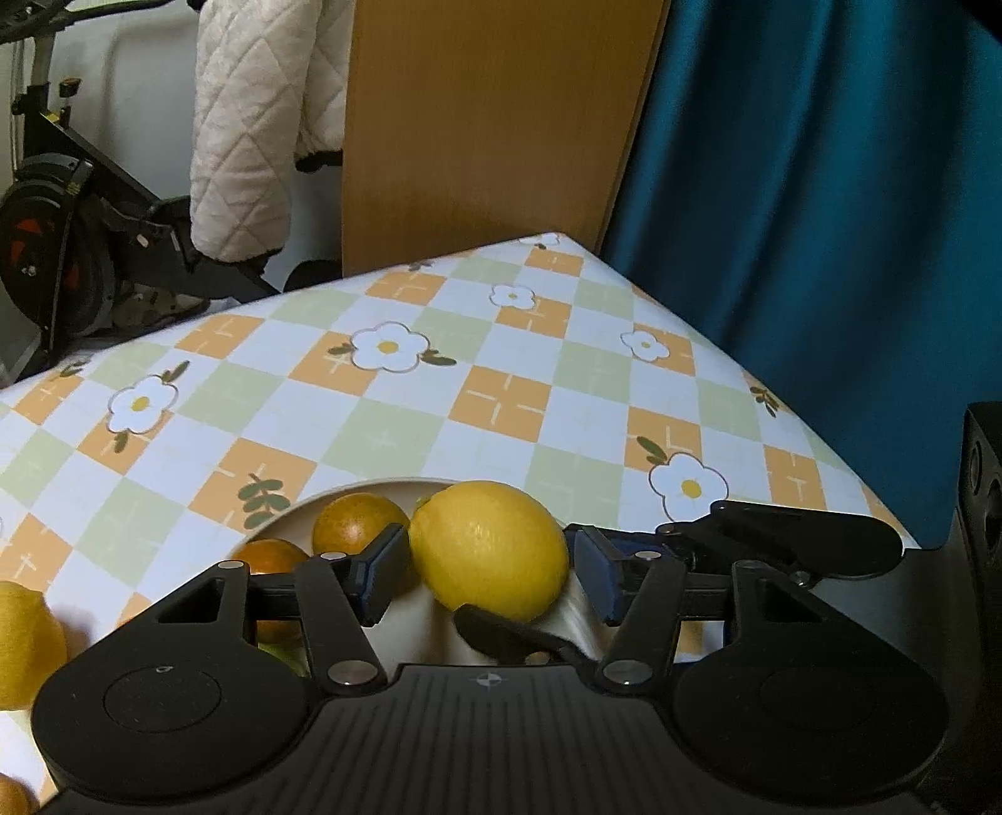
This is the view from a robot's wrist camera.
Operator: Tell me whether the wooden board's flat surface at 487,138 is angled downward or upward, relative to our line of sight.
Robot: down
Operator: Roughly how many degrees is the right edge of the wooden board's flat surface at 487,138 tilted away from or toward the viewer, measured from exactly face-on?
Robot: 4 degrees away
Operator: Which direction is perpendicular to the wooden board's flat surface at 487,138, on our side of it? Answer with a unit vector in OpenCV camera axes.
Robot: (0.09, 0.72, -0.68)
